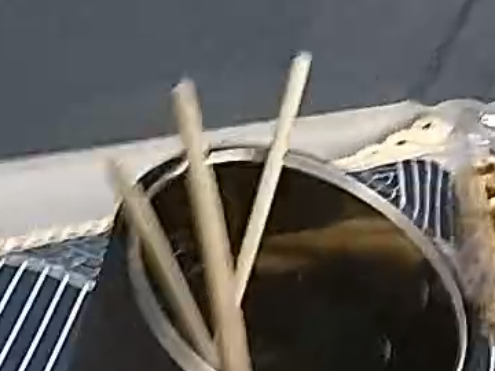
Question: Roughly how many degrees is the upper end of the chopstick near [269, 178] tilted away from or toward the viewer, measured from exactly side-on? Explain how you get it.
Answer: Ends: upper [303, 51]; lower [232, 304]
Axis, lower to upper (right, down, forward): (0.28, -0.96, -0.10)
Result: 5° toward

